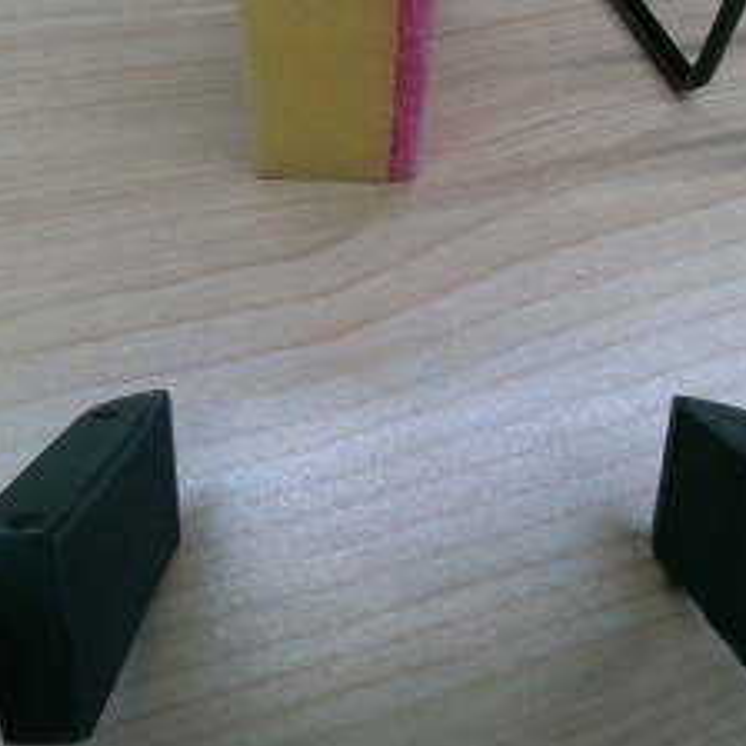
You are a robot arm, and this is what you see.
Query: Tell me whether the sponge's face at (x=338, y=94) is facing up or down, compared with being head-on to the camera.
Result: down
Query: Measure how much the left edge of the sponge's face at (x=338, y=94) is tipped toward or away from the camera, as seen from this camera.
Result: away by 8 degrees
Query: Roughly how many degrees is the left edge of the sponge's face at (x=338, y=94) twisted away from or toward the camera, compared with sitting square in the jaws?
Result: away by 5 degrees
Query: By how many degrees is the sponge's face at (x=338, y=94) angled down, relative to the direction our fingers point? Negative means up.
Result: 43
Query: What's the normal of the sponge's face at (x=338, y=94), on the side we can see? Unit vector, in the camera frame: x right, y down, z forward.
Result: [-0.08, 0.85, -0.51]
